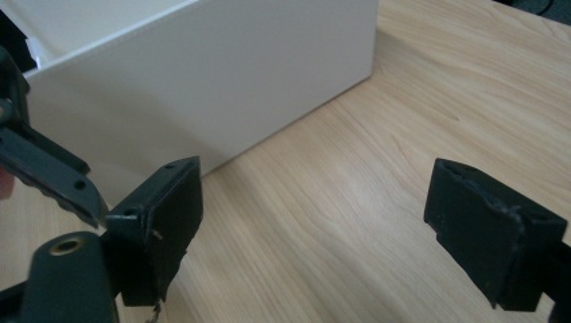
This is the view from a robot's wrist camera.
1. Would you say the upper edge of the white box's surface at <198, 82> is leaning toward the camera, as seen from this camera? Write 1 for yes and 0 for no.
1
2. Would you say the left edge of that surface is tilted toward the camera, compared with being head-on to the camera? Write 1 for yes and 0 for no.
1
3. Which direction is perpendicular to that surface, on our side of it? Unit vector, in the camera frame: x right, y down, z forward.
x=0.54, y=0.63, z=-0.55
